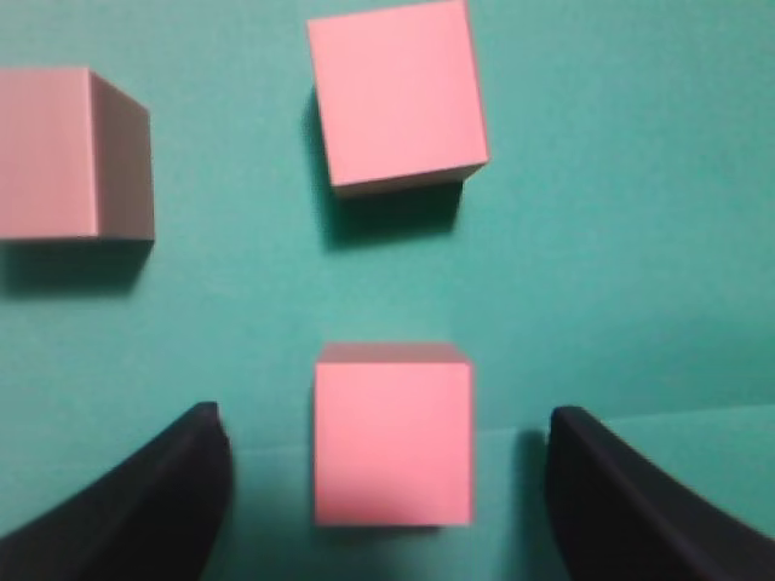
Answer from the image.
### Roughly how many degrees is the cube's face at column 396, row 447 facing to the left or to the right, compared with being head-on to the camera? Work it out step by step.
Normal (right, down, forward): [0.03, 0.05, -1.00]
Result: to the right by 3°

